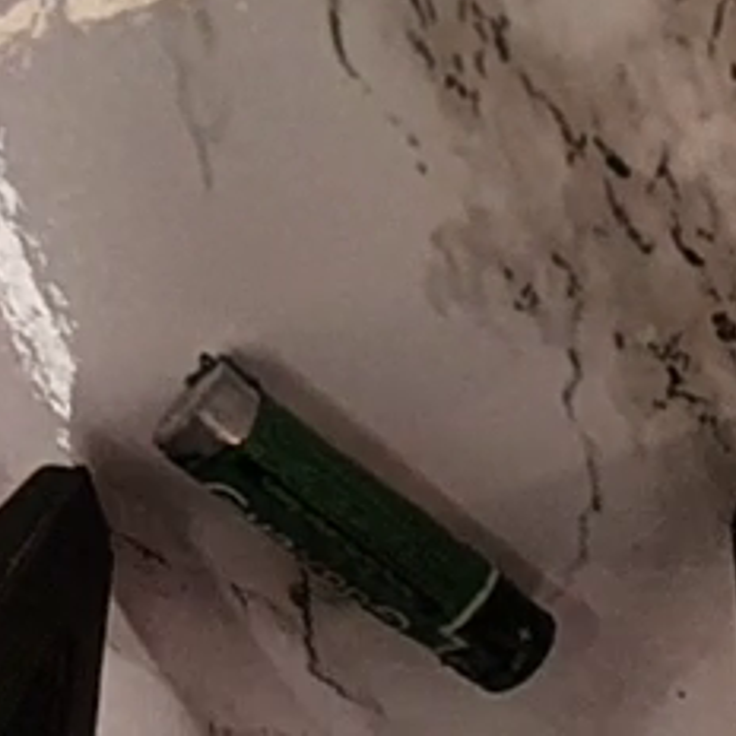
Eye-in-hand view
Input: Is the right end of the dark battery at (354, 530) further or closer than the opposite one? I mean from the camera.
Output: further
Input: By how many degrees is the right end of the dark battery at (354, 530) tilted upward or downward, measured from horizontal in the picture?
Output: down by 38°
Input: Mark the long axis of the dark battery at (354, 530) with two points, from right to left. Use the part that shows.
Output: (542, 666) and (176, 384)
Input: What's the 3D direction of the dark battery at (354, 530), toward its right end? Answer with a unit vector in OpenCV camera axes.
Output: (0.71, 0.63, 0.31)
